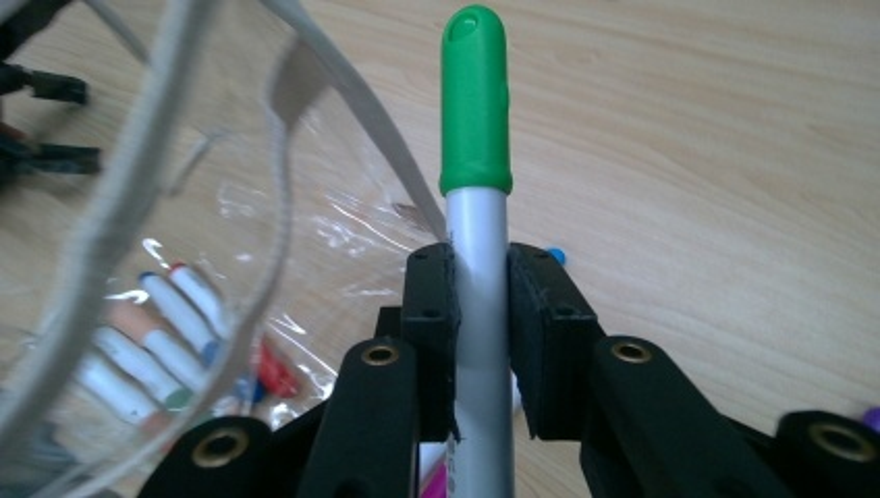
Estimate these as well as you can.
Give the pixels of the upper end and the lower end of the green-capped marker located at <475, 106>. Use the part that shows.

<478, 7> and <473, 194>

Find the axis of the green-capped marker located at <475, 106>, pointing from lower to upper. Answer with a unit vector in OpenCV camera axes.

(0.03, -0.99, 0.10)

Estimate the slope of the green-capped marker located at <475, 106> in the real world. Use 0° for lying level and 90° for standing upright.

19°

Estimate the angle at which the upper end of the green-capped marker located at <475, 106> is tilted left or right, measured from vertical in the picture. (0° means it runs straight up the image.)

right by 1°

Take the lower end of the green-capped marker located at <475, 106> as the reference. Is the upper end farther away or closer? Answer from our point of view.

farther away

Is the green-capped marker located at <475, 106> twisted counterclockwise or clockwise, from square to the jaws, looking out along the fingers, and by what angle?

clockwise by 2°

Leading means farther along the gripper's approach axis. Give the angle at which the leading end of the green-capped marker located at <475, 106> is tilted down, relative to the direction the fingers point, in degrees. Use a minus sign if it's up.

-66

